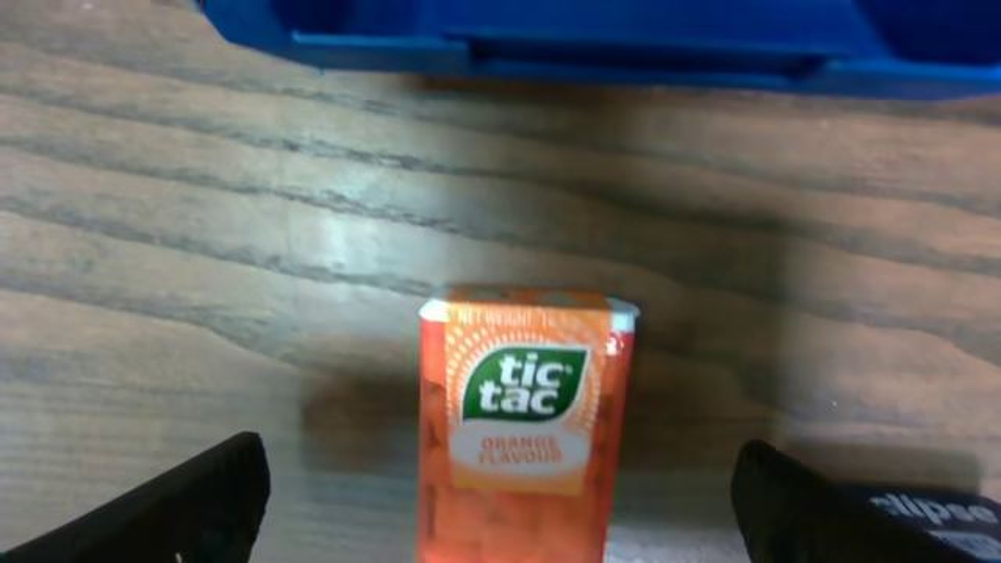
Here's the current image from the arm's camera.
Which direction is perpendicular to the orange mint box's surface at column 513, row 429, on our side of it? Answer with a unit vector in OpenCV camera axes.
x=-0.01, y=0.18, z=-0.98
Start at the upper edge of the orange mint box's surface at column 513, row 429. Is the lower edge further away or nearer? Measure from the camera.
Further away.
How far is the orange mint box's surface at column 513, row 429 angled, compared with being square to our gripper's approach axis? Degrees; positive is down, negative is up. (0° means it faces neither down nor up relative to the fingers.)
-16
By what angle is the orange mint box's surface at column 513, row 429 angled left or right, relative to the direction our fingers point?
2 deg right.
